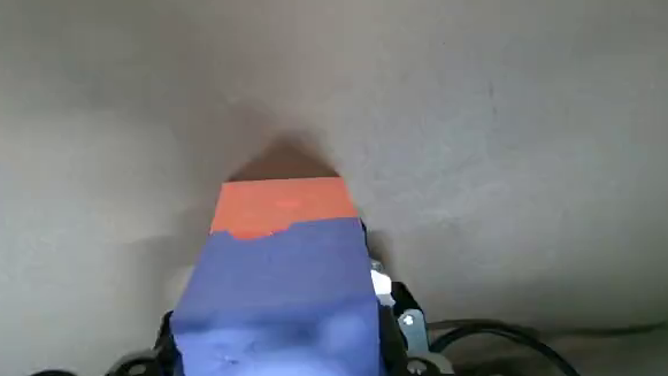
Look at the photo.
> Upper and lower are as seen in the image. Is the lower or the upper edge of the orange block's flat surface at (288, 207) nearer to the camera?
the lower edge
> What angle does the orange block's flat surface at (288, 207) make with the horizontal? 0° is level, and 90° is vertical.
90 deg
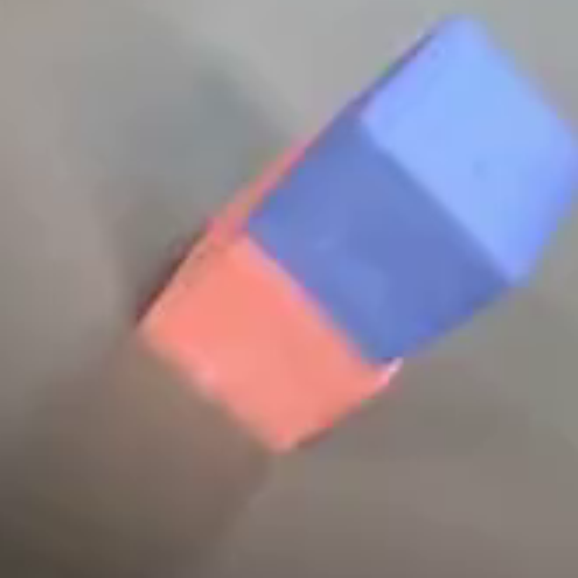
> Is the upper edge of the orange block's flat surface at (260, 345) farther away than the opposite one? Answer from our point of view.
nope
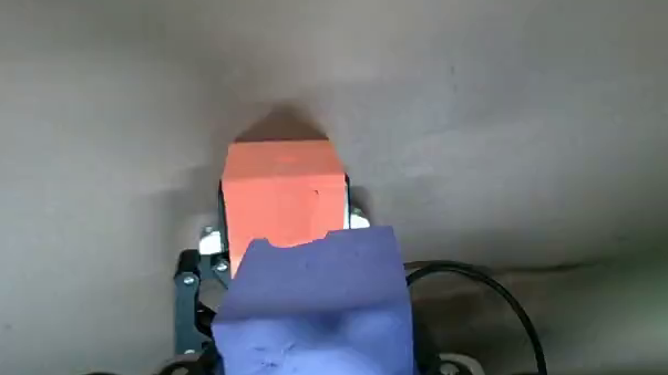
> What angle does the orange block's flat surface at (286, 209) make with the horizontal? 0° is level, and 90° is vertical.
9 deg
